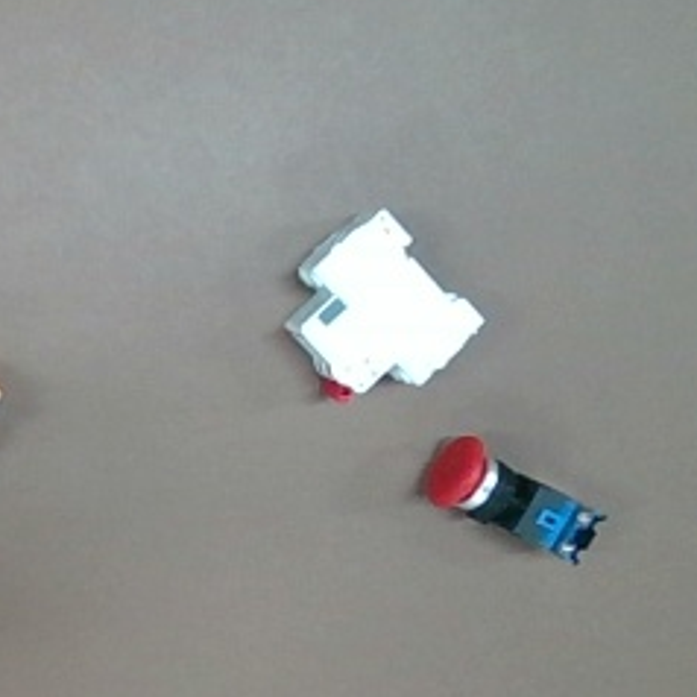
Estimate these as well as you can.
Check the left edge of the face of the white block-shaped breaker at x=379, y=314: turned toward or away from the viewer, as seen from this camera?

toward

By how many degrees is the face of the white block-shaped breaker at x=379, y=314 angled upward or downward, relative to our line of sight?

down by 2 degrees

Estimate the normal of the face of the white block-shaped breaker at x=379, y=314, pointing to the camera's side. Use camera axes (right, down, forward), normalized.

[0.31, 0.06, -0.95]

